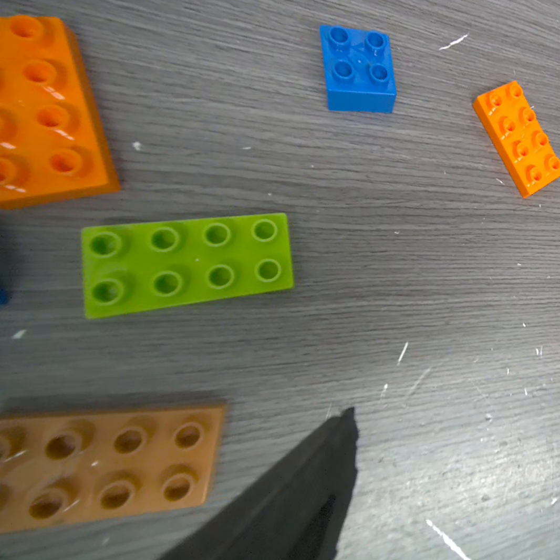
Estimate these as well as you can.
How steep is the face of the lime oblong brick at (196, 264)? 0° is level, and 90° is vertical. 2 degrees
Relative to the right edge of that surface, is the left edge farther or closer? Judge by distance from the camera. Farther
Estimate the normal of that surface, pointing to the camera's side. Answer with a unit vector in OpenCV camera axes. x=-0.10, y=-0.06, z=-0.99
